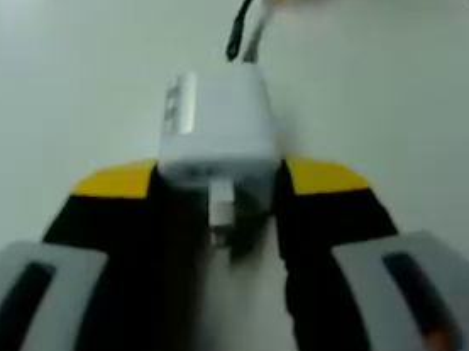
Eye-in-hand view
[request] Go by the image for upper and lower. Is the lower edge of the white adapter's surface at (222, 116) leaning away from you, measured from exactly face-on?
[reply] no
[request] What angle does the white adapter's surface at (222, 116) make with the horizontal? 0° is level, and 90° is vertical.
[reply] 1 deg
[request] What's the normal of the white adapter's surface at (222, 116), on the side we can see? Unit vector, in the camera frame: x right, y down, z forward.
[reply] x=0.01, y=-0.62, z=-0.79
